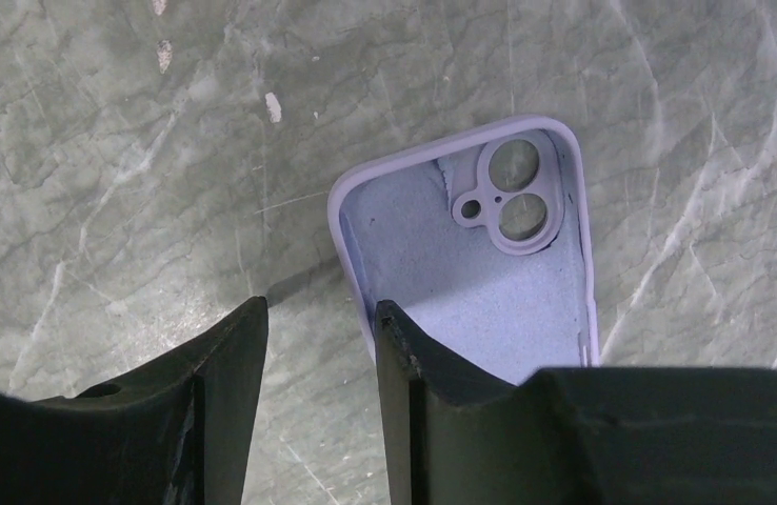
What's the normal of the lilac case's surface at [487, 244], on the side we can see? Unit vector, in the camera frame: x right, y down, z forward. (0.17, 0.40, -0.90)
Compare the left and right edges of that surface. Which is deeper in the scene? Right.
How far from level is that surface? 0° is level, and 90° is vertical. 1 degree.
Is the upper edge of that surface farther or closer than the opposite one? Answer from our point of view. Closer.
